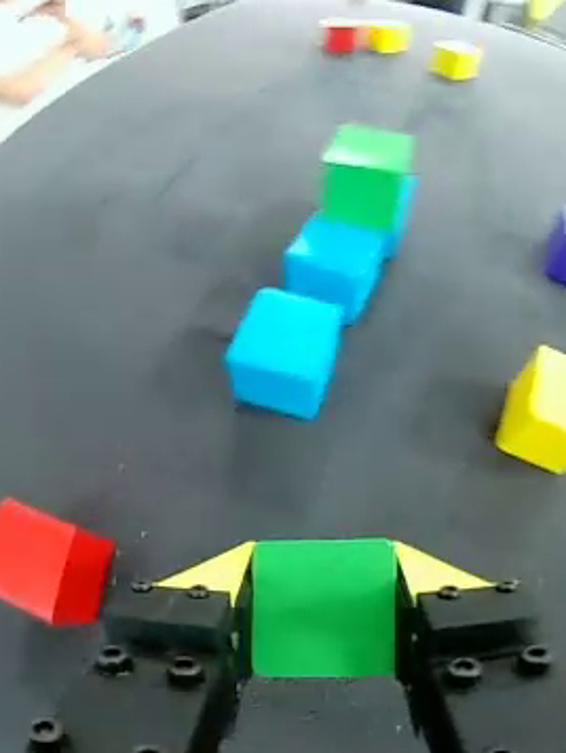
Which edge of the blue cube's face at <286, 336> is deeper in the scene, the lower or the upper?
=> upper
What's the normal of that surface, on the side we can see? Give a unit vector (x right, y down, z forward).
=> x=-0.02, y=-0.46, z=-0.89
